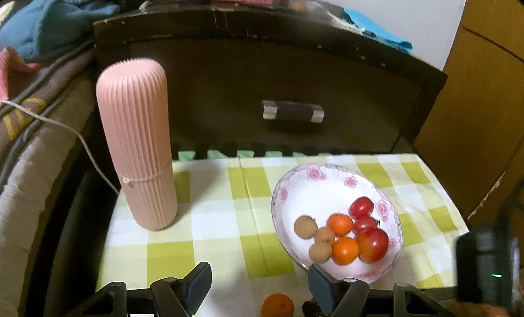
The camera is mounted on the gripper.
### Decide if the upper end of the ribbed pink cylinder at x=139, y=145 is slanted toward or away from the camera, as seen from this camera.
toward the camera

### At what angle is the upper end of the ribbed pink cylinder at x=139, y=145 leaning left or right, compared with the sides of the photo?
left by 10°

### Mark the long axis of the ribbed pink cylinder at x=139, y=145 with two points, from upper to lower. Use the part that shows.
x=129, y=60 and x=158, y=229

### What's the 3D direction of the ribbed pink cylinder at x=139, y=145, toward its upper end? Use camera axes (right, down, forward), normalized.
x=0.18, y=-0.76, z=-0.62

